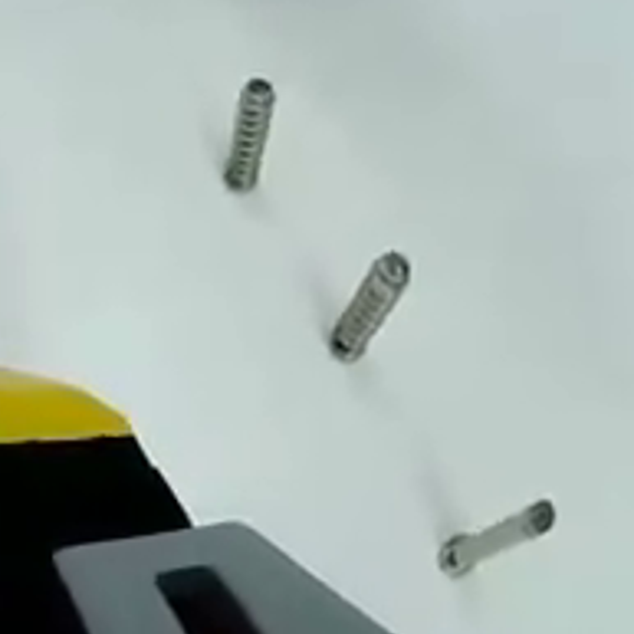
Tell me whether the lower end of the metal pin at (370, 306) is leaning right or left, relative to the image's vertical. Left
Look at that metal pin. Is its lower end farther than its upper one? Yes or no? Yes
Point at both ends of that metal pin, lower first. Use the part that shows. (337, 355) and (400, 256)
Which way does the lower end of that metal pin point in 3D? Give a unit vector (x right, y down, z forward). (-0.27, 0.48, 0.83)
